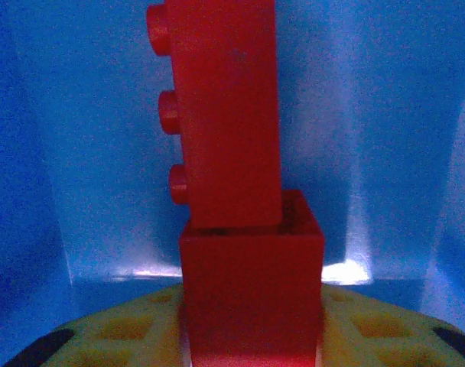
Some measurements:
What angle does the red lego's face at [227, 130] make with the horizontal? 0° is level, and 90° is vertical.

2 degrees

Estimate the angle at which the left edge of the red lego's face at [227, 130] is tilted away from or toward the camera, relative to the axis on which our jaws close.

Away by 1 degree

